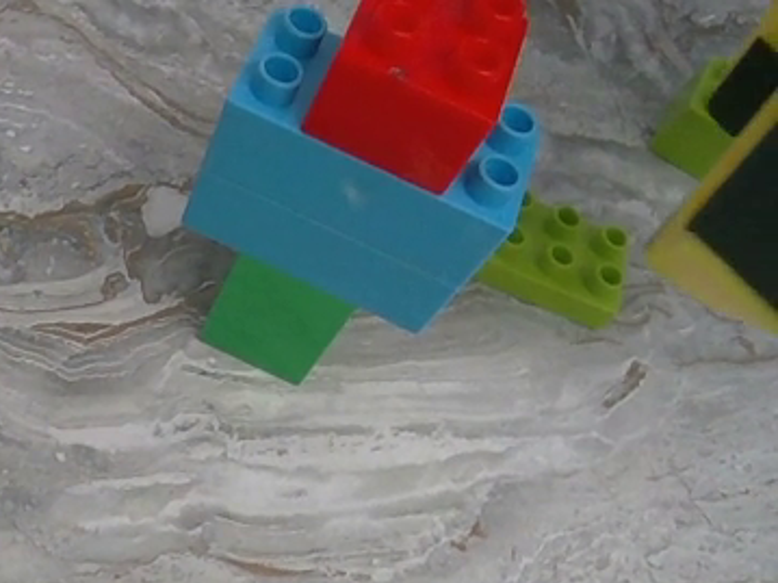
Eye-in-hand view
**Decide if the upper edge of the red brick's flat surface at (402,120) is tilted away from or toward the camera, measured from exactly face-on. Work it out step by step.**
Normal (right, down, forward): [-0.20, 0.68, -0.71]
Result: Toward the camera.

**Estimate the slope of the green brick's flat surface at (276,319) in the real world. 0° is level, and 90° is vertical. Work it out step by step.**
Normal (right, down, forward): [-0.19, 0.68, -0.71]
Up: [0.43, -0.56, -0.71]
Result: 88°.

